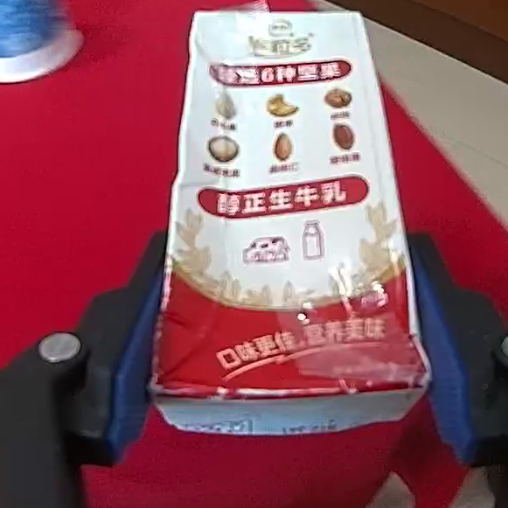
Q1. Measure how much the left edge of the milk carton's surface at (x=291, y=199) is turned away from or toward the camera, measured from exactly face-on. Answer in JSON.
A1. {"direction": "away", "degrees": 2}

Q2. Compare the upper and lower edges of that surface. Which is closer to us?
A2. lower

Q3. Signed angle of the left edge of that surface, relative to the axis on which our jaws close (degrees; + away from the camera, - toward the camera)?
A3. 3

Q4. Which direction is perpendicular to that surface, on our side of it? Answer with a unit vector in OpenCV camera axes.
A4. [-0.09, -0.42, -0.90]

